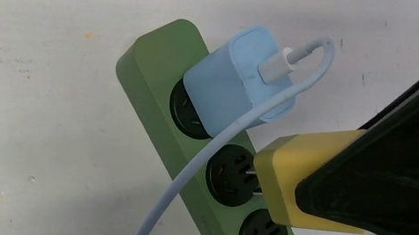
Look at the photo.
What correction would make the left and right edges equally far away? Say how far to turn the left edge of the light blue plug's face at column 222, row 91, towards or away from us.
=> turn it 42 deg towards us
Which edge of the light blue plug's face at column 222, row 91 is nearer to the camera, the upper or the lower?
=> the upper edge
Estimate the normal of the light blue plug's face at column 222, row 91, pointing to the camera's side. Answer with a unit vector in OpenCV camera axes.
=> (-0.69, 0.23, -0.69)
